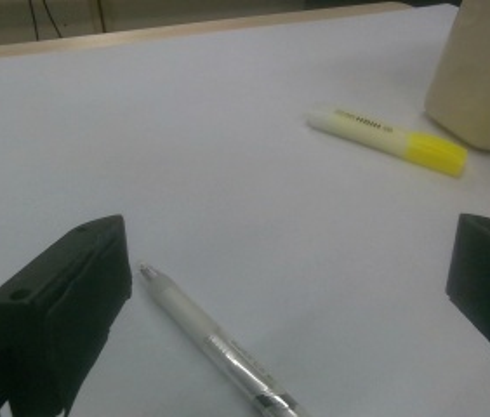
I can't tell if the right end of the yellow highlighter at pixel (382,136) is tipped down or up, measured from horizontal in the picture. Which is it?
Down
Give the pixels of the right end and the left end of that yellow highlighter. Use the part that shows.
(465,164) and (307,111)
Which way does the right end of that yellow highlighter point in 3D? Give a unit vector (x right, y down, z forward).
[0.87, 0.38, -0.31]
